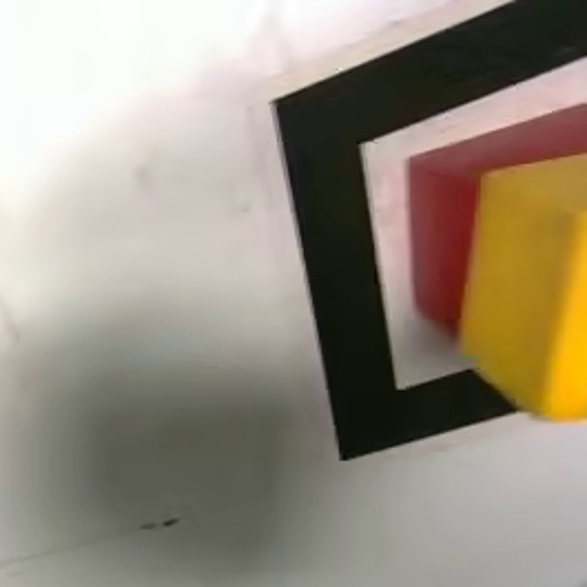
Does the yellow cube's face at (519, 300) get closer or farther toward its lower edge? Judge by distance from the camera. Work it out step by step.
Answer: Normal (right, down, forward): (-0.98, 0.11, -0.16)
Result: Farther
